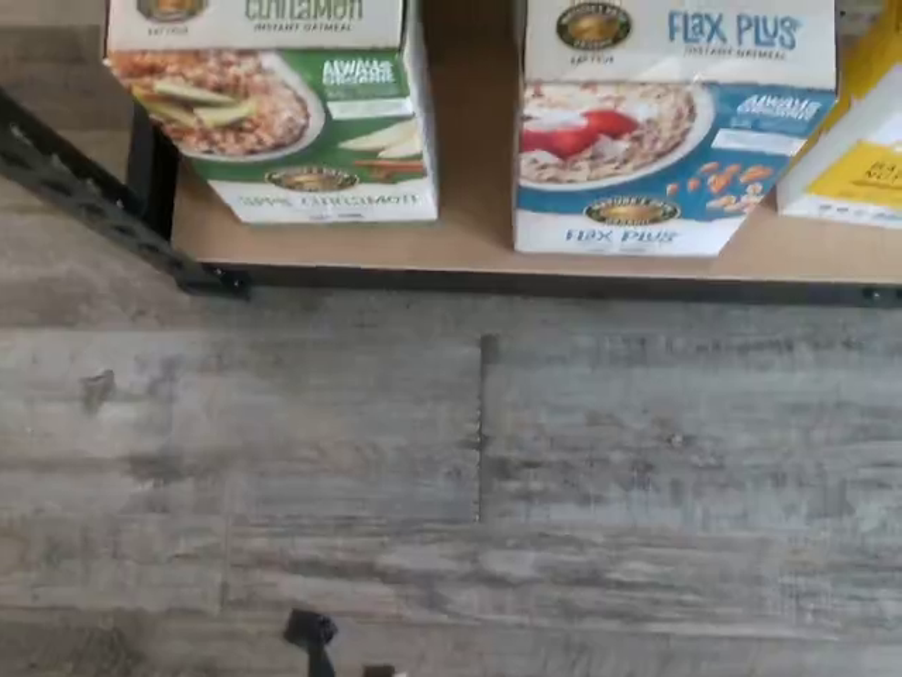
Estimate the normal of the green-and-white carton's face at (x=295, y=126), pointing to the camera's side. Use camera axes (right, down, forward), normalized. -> (0.00, 0.98, -0.21)
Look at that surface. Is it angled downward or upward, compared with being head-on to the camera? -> Downward
